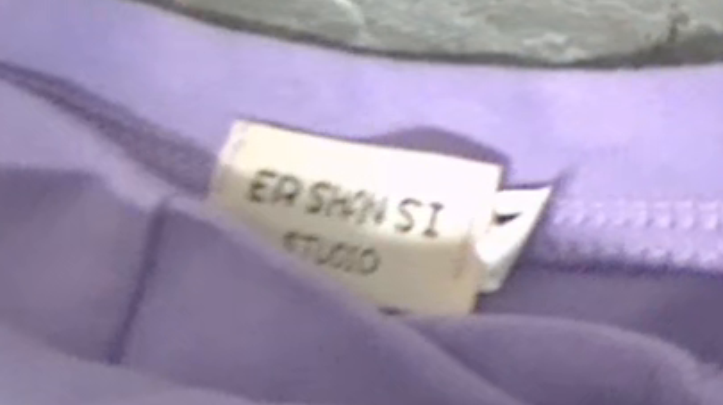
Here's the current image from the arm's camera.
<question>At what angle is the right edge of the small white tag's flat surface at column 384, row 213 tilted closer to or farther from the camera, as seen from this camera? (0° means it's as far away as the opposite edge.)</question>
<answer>closer by 37 deg</answer>
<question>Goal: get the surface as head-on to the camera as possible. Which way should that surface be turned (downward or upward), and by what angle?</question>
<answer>turn it down by 7 deg</answer>
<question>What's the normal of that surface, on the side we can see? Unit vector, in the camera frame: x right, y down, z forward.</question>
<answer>x=-0.61, y=-0.10, z=-0.78</answer>
